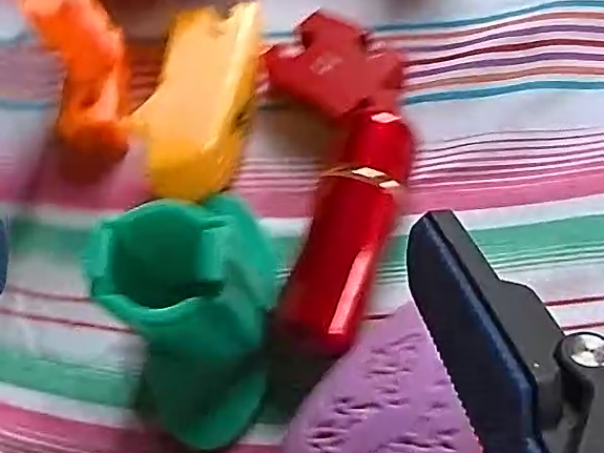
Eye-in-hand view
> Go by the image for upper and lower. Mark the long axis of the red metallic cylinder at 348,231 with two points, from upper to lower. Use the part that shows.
388,110 and 302,349
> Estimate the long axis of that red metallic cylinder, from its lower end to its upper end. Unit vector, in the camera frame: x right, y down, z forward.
x=0.34, y=-0.89, z=0.29
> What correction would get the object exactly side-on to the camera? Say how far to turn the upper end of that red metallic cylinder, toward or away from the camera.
turn it toward the camera by 19°
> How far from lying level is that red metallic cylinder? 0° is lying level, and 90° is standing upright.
0°
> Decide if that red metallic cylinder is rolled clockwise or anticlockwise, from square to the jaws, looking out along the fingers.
clockwise
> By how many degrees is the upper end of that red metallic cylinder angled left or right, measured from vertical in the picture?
right by 20°
